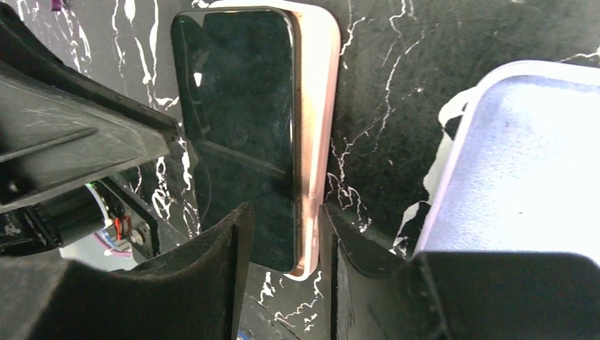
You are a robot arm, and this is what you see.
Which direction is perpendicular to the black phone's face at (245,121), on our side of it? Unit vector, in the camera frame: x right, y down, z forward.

x=-0.48, y=0.37, z=-0.80

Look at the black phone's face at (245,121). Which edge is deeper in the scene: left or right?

the left edge

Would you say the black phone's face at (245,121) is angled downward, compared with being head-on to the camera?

yes

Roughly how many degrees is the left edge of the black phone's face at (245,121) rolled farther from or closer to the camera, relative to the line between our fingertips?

29 degrees farther from the camera

